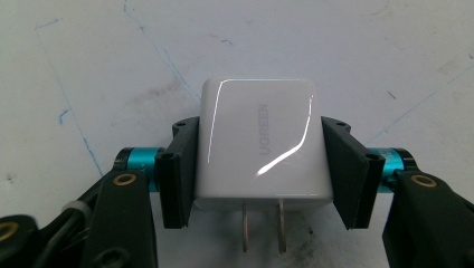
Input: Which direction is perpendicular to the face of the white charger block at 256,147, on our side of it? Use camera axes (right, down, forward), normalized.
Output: x=0.03, y=-0.41, z=-0.91
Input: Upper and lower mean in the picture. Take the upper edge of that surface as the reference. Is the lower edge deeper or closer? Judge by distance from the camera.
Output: Closer.
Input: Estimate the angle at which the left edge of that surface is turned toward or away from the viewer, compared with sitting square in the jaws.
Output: 1° toward.
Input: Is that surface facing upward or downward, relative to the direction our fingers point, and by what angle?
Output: 43° up.
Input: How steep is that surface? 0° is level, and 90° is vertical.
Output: 3°.
